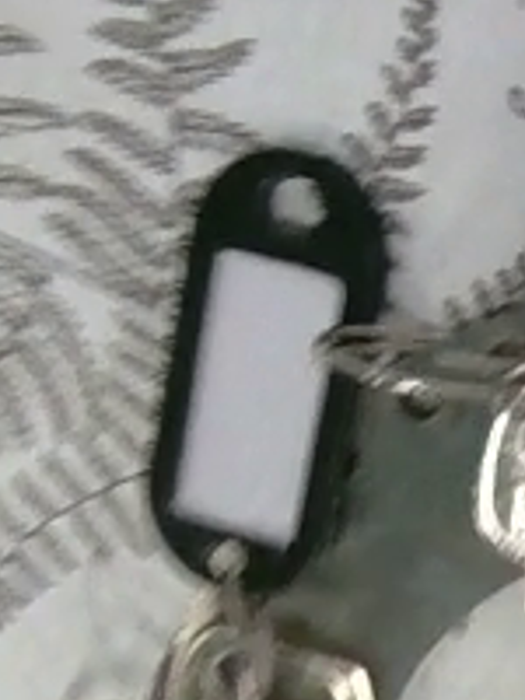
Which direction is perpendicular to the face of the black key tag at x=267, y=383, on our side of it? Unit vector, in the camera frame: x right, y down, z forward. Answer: [-0.42, 0.04, -0.91]
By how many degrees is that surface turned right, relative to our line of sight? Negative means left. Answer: -25
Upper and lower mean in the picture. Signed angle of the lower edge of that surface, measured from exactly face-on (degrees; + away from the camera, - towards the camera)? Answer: 4
